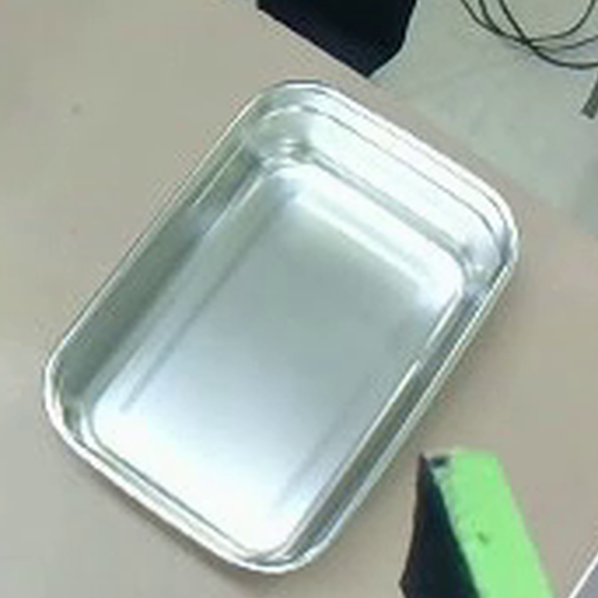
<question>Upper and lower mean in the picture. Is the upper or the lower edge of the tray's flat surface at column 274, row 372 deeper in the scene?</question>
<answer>Upper</answer>
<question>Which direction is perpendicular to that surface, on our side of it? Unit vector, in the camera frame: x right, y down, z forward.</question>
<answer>[0.12, -0.31, -0.94]</answer>
